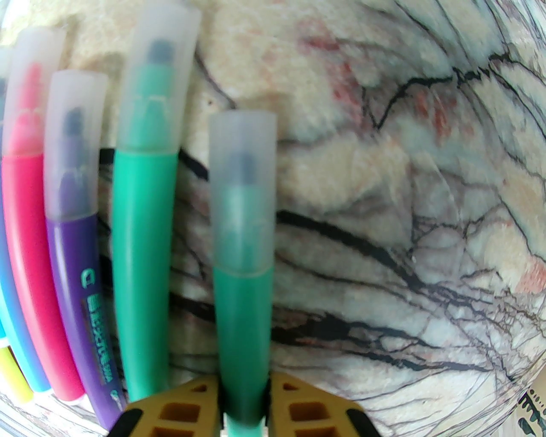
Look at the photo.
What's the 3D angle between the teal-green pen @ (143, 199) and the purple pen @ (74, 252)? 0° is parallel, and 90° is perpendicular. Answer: 4 deg
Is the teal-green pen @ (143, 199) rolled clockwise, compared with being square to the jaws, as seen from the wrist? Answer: Yes
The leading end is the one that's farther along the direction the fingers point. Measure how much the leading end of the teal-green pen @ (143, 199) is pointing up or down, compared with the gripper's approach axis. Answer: Up by 74 deg
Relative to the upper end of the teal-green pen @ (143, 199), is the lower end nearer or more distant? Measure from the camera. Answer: More distant
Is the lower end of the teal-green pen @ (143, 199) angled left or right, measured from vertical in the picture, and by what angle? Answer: Left by 4 deg
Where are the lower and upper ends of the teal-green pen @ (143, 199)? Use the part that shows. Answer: (148, 401) and (178, 3)
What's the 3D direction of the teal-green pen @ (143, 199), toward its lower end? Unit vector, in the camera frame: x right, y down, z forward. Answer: x=-0.15, y=0.97, z=0.18
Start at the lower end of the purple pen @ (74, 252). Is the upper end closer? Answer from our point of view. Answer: Yes
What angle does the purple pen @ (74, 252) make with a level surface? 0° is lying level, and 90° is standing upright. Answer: 3 deg
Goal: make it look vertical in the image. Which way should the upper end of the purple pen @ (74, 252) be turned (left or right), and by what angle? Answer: Turn it right by 7 deg
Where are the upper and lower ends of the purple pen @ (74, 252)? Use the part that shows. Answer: (79, 70) and (120, 427)
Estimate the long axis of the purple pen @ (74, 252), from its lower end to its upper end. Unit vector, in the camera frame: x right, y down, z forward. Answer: x=0.10, y=-0.97, z=-0.22
